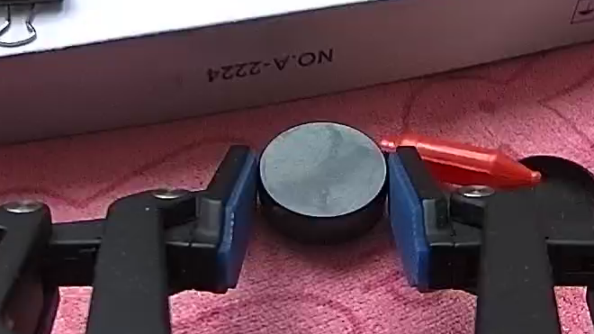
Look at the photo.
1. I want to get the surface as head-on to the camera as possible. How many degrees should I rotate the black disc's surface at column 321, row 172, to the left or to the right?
turn it 2 degrees to the left
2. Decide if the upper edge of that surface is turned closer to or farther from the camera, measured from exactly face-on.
farther from the camera
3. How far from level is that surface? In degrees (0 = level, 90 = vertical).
5 degrees
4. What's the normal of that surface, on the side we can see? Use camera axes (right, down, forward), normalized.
(0.01, -0.61, -0.80)
